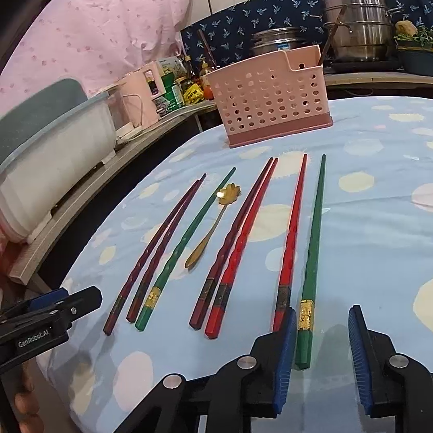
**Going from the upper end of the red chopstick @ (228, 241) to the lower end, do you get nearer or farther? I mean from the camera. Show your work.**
Ends: lower (193, 328); upper (272, 157)
Axis, upper to lower (right, down, forward): (-0.37, 0.62, -0.70)
Result: nearer

